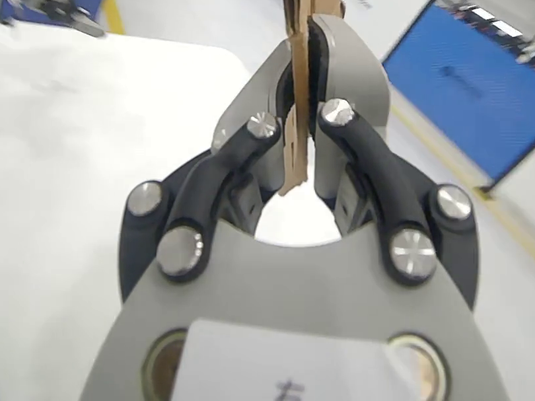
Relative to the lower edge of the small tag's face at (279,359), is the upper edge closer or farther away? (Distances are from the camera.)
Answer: farther away
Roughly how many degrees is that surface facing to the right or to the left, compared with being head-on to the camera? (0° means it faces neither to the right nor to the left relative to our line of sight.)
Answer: 3° left
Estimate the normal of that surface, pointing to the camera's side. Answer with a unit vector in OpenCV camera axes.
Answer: x=-0.06, y=-0.57, z=-0.82
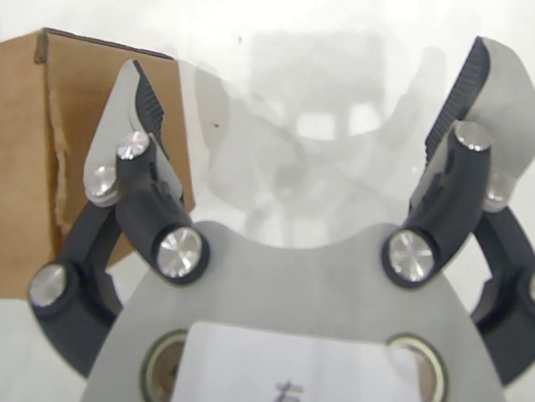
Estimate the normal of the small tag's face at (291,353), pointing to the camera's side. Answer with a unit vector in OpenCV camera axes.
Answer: x=-0.05, y=-0.33, z=-0.94
